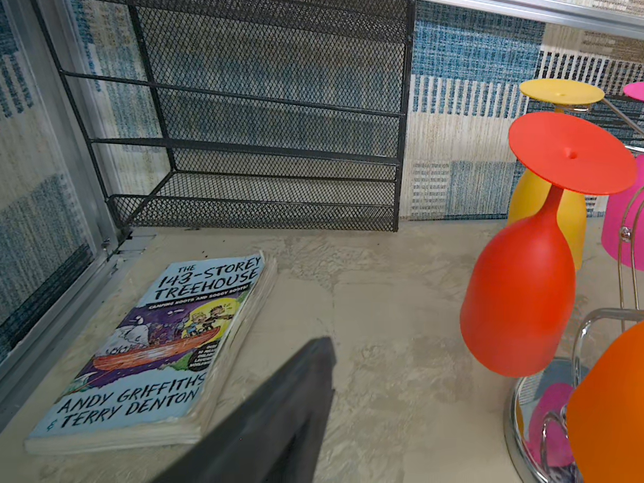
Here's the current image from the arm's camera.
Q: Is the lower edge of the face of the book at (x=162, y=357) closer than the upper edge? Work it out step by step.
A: Normal (right, down, forward): [-0.18, -0.79, -0.59]
Result: Yes.
